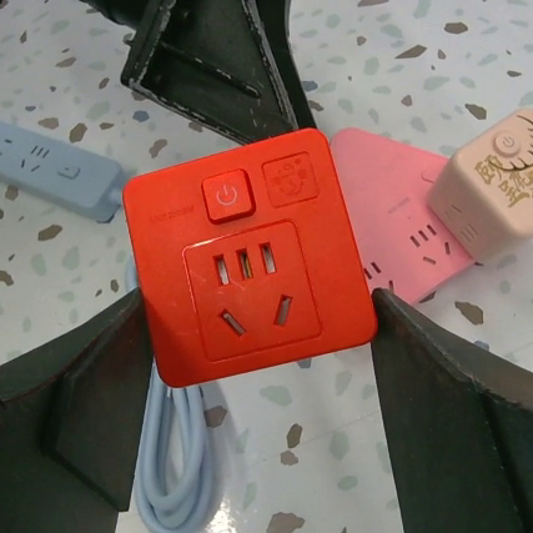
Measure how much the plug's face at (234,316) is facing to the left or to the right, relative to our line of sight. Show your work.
Normal (right, down, forward): [-0.07, -0.08, -0.99]
Result: 8° left.
